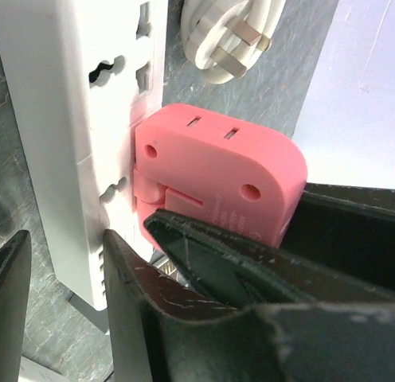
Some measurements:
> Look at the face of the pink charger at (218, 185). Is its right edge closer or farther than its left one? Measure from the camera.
Closer
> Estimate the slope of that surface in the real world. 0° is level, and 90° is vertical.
90 deg
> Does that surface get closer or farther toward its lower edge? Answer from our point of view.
Farther
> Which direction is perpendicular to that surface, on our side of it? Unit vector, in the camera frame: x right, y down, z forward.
x=-0.51, y=0.52, z=-0.68
